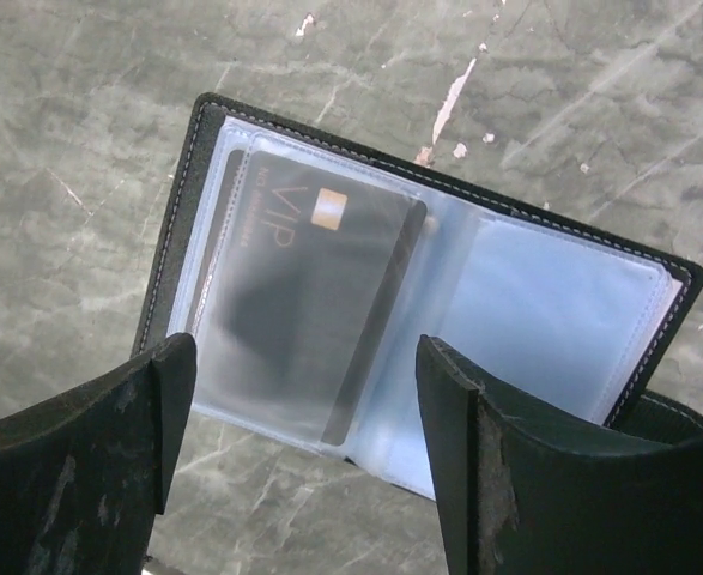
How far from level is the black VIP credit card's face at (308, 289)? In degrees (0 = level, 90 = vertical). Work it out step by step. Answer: Normal (right, down, forward): (-0.14, 0.25, -0.96)
Up: (-0.11, 0.25, -0.96)
Result: 2 degrees
